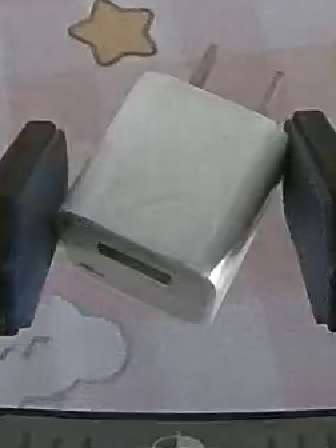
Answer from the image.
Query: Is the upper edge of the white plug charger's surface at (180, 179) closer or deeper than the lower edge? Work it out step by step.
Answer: Normal (right, down, forward): [-0.03, -0.49, -0.87]
Result: deeper
